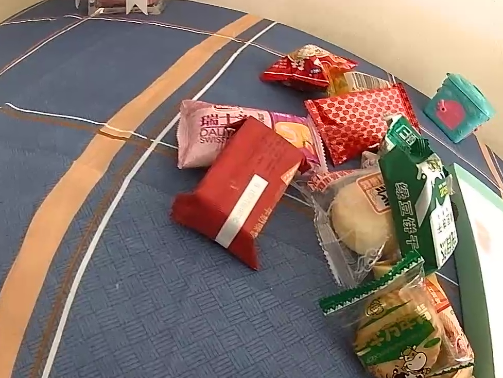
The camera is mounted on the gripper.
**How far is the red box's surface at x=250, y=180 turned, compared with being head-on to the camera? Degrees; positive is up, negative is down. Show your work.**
Normal (right, down, forward): x=0.26, y=-0.29, z=-0.92
Result: 19

